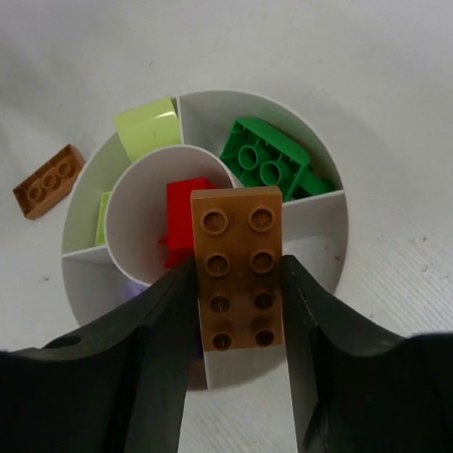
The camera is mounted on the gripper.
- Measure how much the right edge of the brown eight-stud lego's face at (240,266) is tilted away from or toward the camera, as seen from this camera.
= 2° away from the camera
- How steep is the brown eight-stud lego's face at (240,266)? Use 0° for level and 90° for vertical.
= 35°
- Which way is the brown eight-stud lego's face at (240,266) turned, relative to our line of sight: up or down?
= Down
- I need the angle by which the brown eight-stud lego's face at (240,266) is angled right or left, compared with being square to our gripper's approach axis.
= 5° right
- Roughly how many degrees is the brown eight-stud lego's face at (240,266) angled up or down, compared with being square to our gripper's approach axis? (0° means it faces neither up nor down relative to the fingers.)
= 36° up
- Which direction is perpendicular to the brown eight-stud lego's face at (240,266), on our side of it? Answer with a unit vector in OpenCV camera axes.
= [0.00, 0.26, -0.96]
